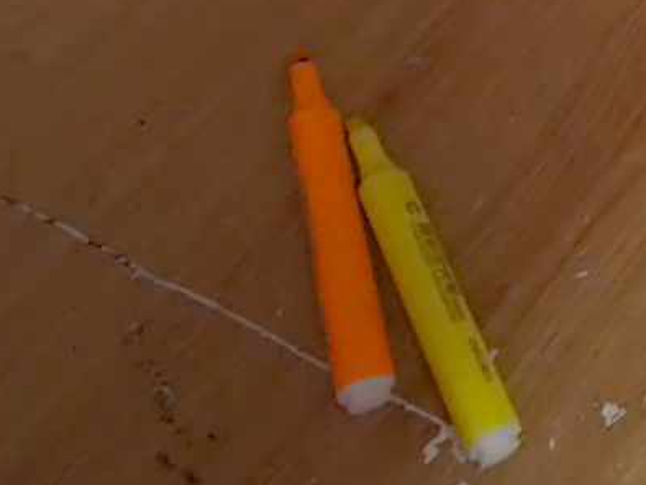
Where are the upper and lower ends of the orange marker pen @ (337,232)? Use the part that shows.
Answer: (304,58) and (371,410)
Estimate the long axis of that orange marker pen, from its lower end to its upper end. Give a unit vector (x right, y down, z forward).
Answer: [-0.19, -0.87, 0.45]
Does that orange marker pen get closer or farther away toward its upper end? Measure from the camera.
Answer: farther away
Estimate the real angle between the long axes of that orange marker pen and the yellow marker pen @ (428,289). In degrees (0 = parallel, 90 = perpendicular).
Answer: 10°
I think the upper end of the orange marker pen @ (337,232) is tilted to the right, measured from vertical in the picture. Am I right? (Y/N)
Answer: N
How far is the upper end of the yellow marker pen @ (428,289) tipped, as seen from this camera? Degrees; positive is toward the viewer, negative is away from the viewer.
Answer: -26
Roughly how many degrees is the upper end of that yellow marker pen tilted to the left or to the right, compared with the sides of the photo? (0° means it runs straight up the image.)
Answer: to the left by 24°
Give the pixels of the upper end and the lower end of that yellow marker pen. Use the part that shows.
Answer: (353,118) and (503,459)
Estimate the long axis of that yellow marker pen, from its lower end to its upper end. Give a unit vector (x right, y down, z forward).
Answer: [-0.34, -0.80, 0.49]
